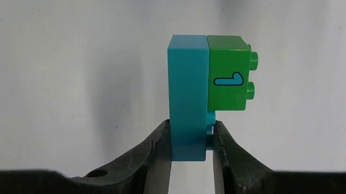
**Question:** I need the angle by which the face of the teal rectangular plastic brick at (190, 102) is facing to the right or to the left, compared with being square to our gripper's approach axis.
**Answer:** 0°

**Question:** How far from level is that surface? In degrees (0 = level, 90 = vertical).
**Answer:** 31°

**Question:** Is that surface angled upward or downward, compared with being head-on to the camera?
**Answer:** Down

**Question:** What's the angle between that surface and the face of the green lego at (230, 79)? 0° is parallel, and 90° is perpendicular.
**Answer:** 5°

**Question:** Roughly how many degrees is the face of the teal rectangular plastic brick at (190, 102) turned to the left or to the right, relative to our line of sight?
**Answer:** Left by 3°

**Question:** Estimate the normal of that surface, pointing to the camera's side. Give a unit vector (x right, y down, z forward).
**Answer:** [-0.12, 0.40, -0.91]

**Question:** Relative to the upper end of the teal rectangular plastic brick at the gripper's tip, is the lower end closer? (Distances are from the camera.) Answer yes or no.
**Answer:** No

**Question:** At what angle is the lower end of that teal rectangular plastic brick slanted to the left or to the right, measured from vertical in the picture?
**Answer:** 0°

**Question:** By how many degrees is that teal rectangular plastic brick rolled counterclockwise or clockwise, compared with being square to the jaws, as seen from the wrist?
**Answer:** CW by 2°

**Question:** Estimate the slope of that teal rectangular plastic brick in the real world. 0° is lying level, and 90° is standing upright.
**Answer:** 2°

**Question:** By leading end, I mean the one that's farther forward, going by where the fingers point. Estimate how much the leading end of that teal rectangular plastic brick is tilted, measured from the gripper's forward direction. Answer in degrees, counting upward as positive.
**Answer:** 63

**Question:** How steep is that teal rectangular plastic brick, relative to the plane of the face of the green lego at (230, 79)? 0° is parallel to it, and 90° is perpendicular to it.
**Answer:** 0°

